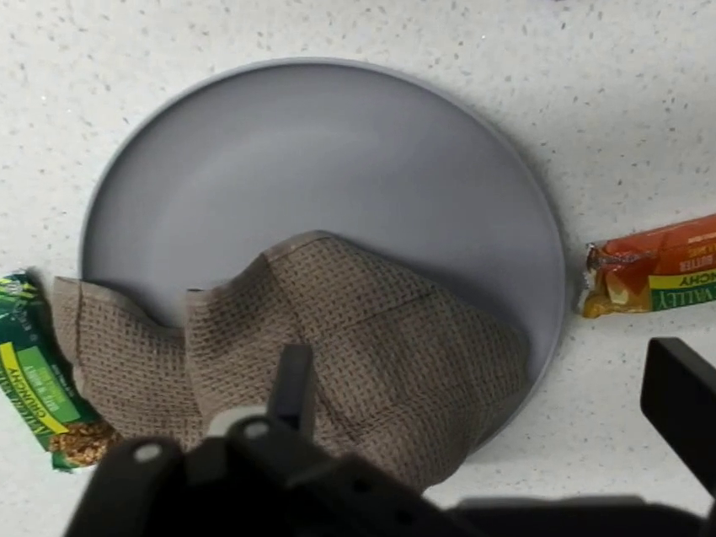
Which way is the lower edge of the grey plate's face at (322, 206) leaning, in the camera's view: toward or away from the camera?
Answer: away from the camera
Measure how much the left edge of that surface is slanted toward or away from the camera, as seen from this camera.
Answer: away from the camera by 6°
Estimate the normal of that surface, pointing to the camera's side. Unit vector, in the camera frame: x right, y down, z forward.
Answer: (-0.04, 0.41, -0.91)
